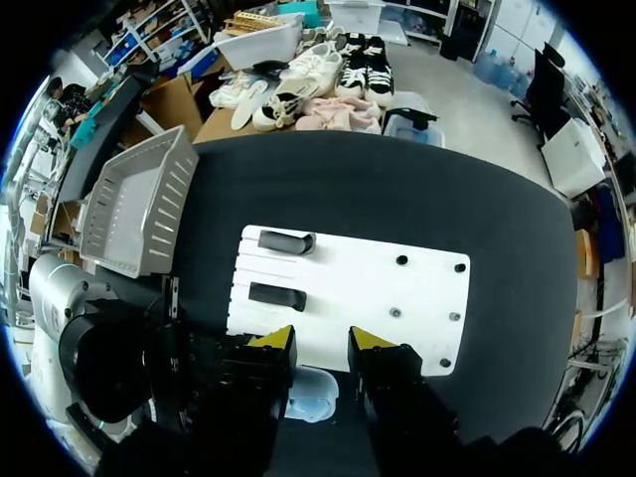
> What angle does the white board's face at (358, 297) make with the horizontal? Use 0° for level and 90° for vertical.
0 degrees
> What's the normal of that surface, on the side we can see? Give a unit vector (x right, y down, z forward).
(-0.12, -0.24, -0.96)
